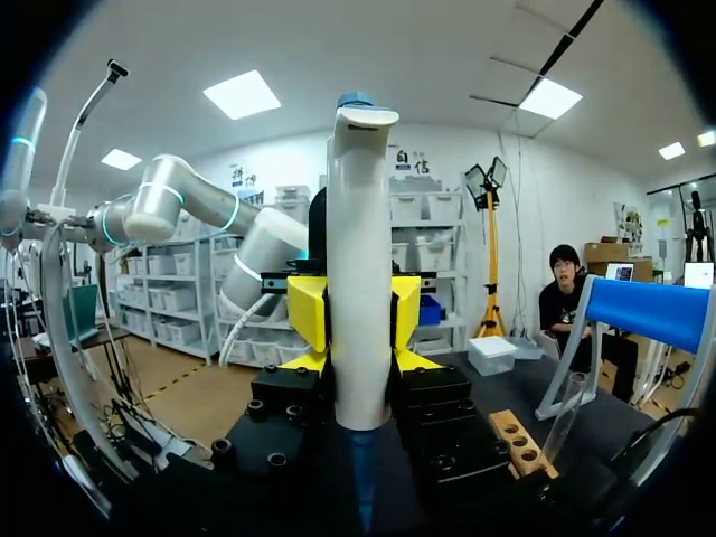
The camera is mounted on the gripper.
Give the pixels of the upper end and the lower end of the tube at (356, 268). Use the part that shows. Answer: (349, 105) and (366, 430)
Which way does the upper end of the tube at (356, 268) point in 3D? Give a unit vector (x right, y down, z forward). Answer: [-0.05, -0.99, -0.15]
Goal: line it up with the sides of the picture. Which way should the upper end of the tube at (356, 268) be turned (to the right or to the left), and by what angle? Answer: turn it right by 3 degrees
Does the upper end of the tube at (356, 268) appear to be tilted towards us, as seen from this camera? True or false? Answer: true
